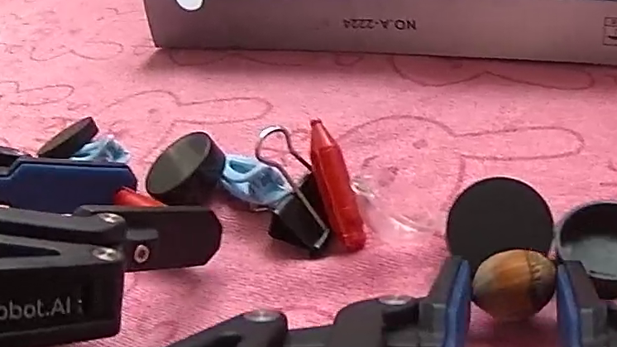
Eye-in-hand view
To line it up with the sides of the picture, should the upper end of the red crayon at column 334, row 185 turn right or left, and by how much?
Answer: Turn it 18° right.
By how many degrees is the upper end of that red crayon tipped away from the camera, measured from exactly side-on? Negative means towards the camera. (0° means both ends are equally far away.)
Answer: 15
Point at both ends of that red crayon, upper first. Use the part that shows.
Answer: column 314, row 119 and column 355, row 251
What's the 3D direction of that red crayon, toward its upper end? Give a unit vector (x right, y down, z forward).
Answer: (-0.28, -0.92, 0.29)
